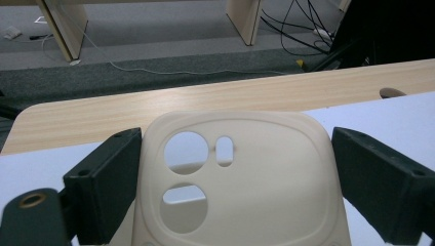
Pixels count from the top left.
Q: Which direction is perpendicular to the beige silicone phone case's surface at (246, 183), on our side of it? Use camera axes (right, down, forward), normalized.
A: [0.00, -0.16, -0.99]
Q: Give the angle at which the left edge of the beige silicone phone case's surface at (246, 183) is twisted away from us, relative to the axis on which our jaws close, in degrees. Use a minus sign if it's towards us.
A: 0
